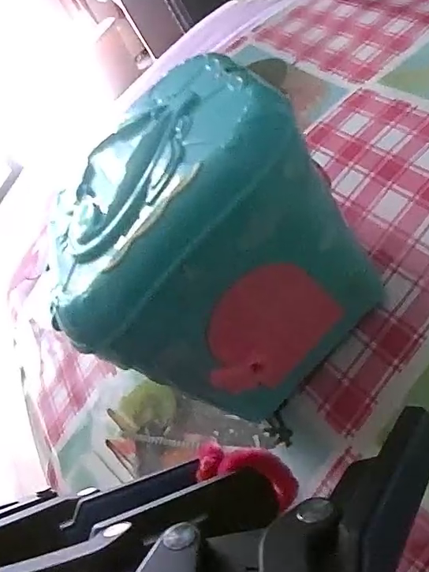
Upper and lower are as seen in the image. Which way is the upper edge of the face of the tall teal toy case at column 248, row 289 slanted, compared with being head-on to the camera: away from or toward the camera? Toward the camera.
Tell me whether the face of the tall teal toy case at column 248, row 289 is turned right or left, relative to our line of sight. Right.
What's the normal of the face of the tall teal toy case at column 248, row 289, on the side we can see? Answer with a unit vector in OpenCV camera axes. x=0.41, y=0.57, z=-0.71
